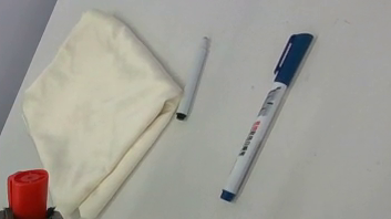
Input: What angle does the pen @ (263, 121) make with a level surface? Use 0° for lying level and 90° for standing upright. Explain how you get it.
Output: Ends: upper (304, 32); lower (226, 201)
Axis, lower to upper (right, down, forward): (0.38, -0.91, 0.16)
Up: (-0.60, -0.37, -0.71)
Result: 0°
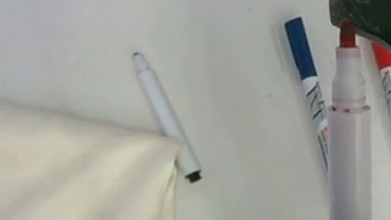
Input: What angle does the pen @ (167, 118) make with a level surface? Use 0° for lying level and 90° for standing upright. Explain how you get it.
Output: Ends: upper (134, 53); lower (199, 179)
Axis, lower to upper (right, down, forward): (-0.43, -0.87, 0.24)
Up: (0.01, -0.27, -0.96)
Result: 0°
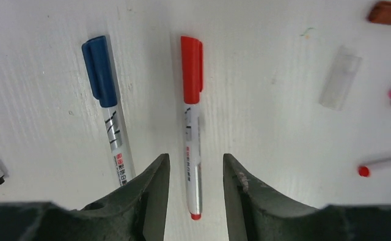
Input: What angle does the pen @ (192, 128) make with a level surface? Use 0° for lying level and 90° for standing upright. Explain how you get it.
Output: Ends: lower (193, 219); upper (192, 36)
Axis, upper to lower (right, down, forward): (0.00, 0.92, 0.40)
Up: (0.14, 0.34, -0.93)
Result: 3°
